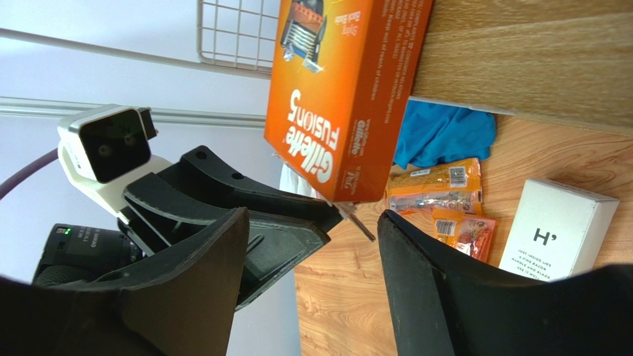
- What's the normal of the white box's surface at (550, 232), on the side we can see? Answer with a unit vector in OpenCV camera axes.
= [-0.89, -0.01, -0.46]
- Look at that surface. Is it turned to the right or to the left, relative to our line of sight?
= Left
